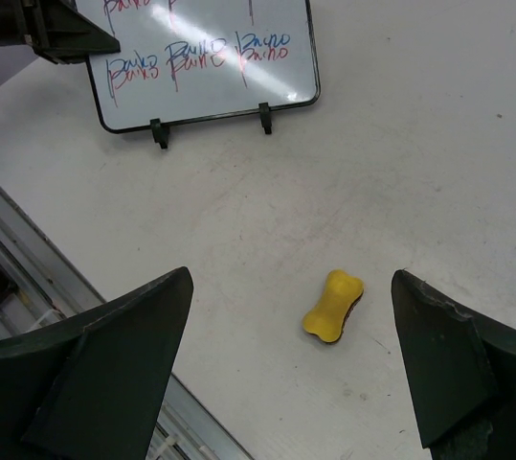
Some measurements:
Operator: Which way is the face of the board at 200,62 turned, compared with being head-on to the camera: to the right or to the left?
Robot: to the left
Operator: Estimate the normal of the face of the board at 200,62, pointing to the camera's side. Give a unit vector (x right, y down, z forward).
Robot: [-0.18, 0.20, -0.96]
